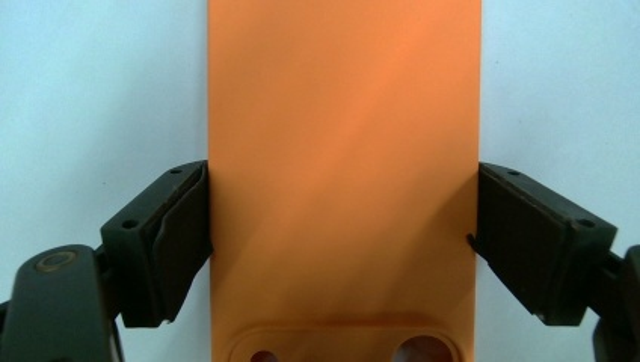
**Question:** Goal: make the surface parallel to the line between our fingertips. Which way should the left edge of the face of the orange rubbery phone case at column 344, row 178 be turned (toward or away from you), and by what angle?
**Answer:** Turn it 1 deg away from me.

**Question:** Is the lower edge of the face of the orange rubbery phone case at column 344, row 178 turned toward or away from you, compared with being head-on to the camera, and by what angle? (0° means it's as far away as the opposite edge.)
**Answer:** 3 deg away from me.

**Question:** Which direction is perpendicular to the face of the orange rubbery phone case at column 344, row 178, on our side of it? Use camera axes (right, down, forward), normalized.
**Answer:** (0.01, 0.05, -1.00)

